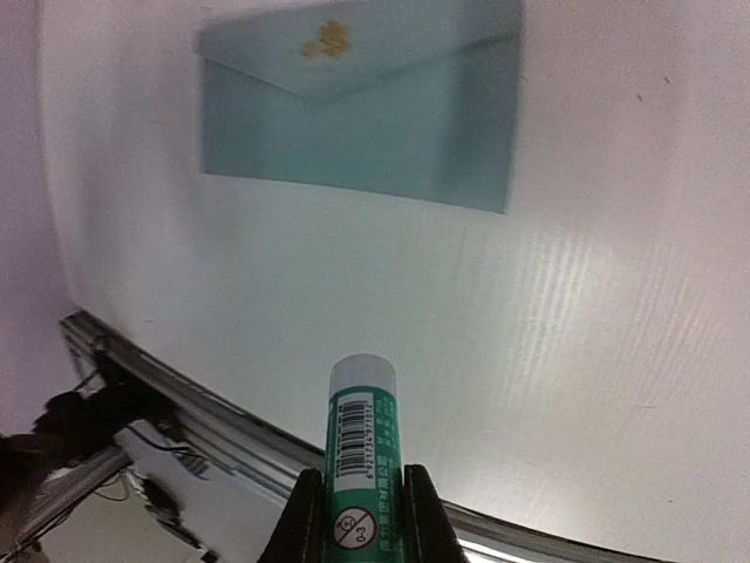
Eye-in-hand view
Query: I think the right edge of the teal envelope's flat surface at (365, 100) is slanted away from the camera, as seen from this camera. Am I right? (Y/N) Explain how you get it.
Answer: Normal (right, down, forward): (-0.40, 0.39, -0.83)
Result: N
